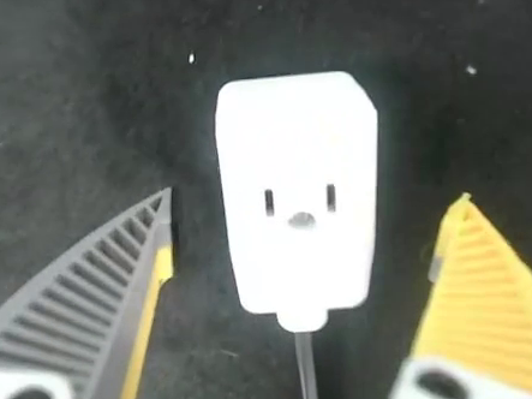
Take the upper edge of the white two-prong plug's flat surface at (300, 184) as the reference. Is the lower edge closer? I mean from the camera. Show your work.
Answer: Normal (right, down, forward): [0.07, 0.55, -0.84]
Result: no
